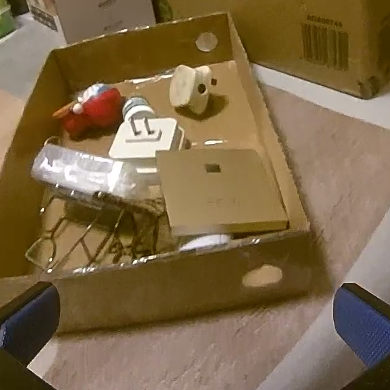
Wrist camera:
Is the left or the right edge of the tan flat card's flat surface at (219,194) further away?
the right edge
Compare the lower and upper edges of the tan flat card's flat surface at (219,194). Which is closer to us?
the lower edge
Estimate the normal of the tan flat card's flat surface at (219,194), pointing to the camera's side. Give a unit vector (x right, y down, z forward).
[0.12, -0.75, -0.65]
